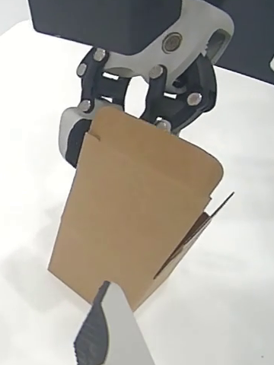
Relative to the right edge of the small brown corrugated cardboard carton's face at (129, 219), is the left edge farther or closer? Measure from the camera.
farther
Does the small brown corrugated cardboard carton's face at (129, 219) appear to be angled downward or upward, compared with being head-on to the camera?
down
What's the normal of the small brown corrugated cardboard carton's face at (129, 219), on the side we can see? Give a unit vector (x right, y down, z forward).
(-0.51, 0.44, -0.74)
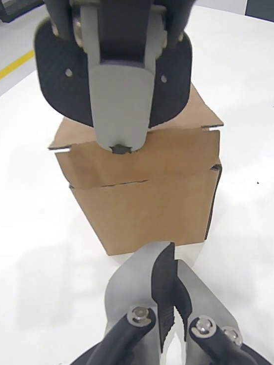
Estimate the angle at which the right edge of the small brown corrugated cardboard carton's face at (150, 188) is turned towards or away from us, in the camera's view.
away by 7°
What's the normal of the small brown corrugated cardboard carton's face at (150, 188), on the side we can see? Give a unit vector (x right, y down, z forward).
(0.06, 0.61, -0.79)
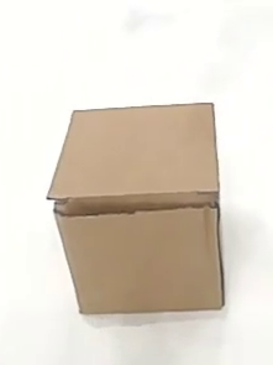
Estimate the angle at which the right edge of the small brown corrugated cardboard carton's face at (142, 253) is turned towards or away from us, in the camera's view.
towards by 3°
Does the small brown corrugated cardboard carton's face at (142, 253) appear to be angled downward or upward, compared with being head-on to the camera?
down
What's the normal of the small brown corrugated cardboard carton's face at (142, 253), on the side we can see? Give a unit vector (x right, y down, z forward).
(-0.05, 0.66, -0.75)
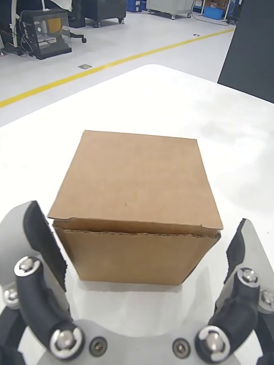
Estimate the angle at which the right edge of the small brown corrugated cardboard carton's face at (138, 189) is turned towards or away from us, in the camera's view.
away by 5°
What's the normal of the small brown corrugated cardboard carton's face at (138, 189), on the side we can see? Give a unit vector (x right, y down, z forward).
(0.06, -0.73, -0.68)
